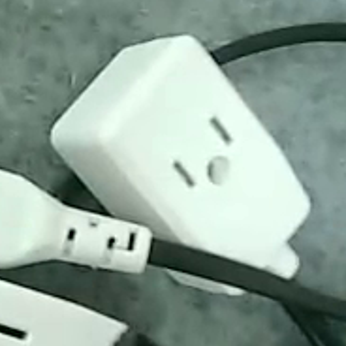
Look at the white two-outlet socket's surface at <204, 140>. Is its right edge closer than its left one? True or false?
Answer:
false
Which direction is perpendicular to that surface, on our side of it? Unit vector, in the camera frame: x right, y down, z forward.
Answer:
[0.63, 0.02, -0.78]
